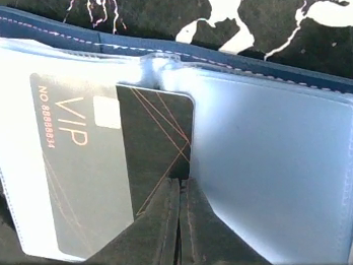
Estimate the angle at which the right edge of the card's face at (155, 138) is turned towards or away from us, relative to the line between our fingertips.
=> 19 degrees towards us
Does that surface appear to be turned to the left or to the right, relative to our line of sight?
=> To the left
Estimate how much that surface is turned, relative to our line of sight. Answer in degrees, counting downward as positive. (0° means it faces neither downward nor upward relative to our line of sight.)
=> 34
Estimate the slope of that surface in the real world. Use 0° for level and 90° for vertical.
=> 12 degrees
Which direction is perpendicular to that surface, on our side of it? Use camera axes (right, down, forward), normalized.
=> [-0.33, 0.51, -0.79]
